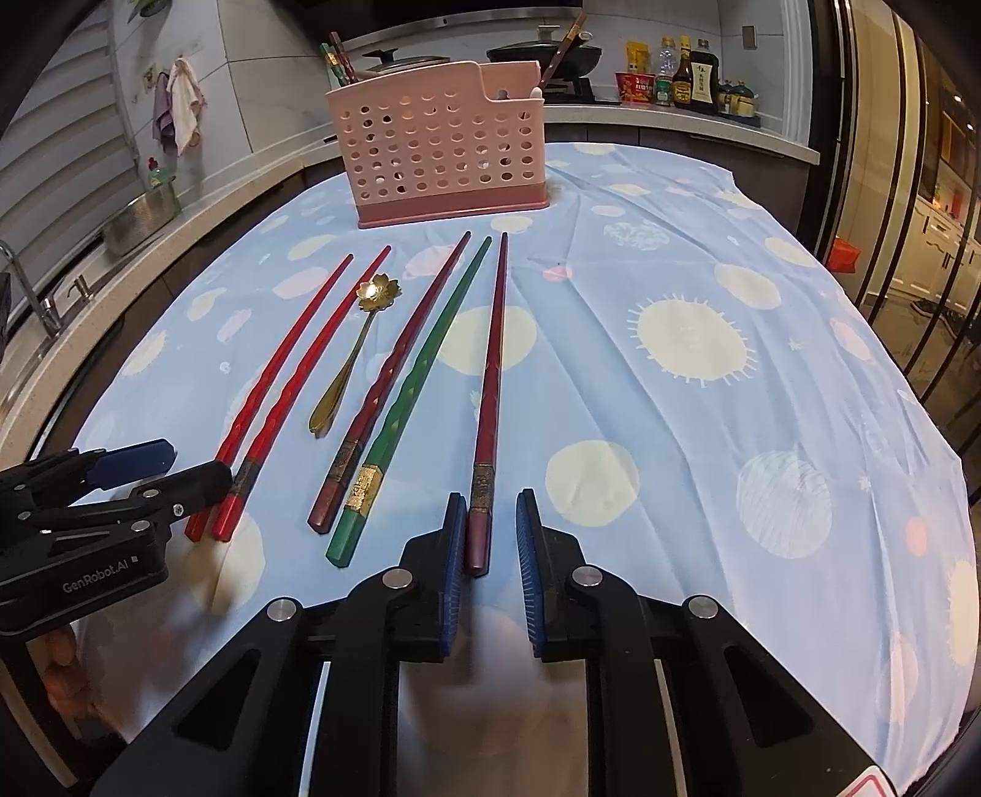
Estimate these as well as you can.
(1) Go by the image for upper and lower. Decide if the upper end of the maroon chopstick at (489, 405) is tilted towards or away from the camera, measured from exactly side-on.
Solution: Away.
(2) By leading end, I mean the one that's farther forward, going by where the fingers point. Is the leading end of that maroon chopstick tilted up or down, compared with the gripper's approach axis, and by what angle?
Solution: 35° up.
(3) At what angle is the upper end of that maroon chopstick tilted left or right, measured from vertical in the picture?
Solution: 5° right.
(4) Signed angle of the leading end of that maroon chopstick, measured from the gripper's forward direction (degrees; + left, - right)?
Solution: -4
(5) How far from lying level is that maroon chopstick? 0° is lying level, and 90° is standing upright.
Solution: 1°.
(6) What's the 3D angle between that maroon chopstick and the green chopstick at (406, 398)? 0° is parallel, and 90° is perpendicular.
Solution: 9°.
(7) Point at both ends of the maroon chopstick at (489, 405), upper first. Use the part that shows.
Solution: (505, 233) and (474, 577)
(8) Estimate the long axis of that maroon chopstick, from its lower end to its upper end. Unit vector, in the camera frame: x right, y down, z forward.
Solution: x=0.07, y=-0.74, z=0.67
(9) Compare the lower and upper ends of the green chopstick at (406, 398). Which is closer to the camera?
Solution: Lower.
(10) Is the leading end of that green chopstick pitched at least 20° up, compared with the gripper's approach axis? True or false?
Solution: True.
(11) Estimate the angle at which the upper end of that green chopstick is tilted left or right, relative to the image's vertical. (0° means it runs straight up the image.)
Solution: 25° right.
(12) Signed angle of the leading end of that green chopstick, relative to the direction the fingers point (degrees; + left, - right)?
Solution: -15
